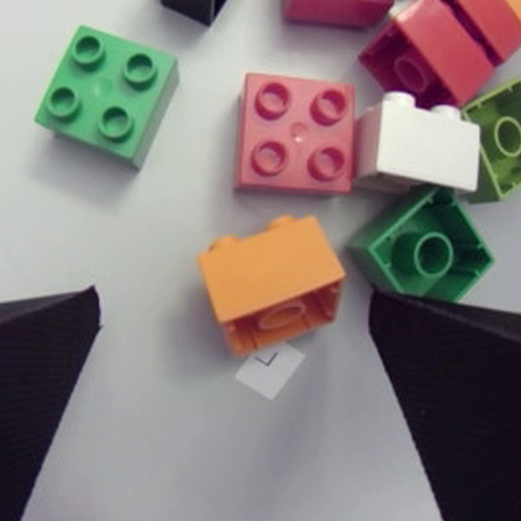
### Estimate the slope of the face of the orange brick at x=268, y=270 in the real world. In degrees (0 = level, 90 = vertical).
26°.

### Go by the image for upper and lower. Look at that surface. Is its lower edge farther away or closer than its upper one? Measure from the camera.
Closer.

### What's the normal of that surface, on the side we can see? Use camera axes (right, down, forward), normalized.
[-0.04, -0.34, -0.94]

